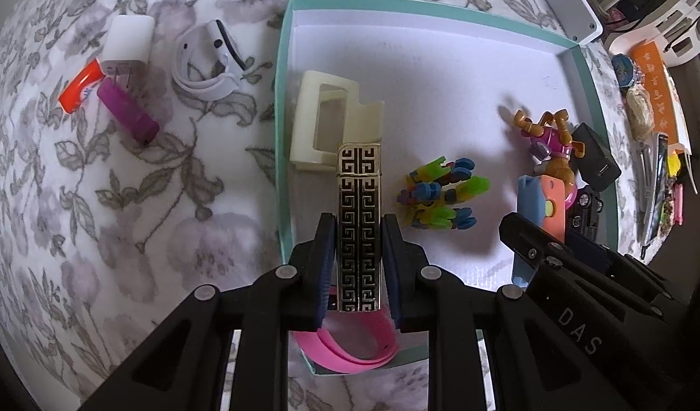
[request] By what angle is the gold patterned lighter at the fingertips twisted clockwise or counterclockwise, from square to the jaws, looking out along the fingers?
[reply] counterclockwise by 1°
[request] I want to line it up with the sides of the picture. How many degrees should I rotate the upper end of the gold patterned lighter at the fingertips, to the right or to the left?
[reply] 0°
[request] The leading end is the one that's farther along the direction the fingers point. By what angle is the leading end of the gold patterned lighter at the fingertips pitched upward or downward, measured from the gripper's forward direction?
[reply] upward by 60°
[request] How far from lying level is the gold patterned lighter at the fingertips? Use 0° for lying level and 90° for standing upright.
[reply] 2°
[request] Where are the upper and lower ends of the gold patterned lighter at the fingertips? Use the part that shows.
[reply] <358, 143> and <359, 311>
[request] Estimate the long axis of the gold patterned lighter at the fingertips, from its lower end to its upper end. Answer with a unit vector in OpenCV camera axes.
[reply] [-0.01, -1.00, 0.04]
